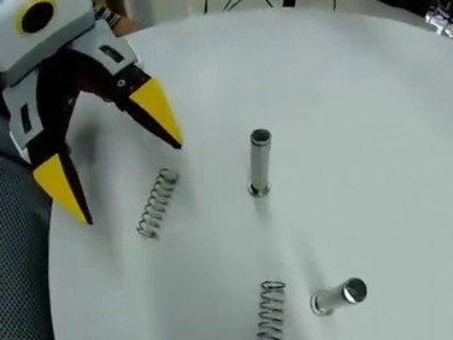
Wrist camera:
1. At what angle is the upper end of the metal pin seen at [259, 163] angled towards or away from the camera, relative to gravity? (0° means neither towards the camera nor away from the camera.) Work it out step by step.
Ends: upper [261, 129]; lower [258, 197]
Axis, lower to upper (right, down, forward): (-0.10, -0.56, -0.82)
Up: (-0.10, -0.60, -0.80)
Result: 2° towards the camera.
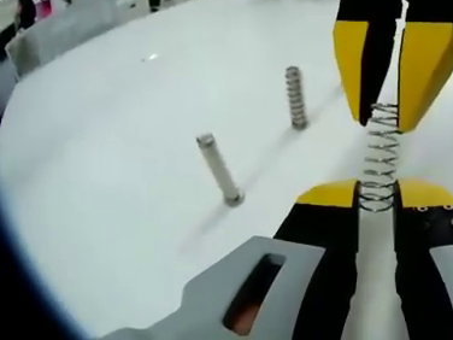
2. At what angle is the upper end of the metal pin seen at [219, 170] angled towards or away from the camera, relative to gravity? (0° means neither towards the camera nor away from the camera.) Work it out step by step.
Ends: upper [203, 134]; lower [238, 204]
Axis, lower to upper (right, down, forward): (-0.29, -0.66, -0.69)
Up: (-0.30, -0.67, -0.68)
Result: 1° towards the camera.
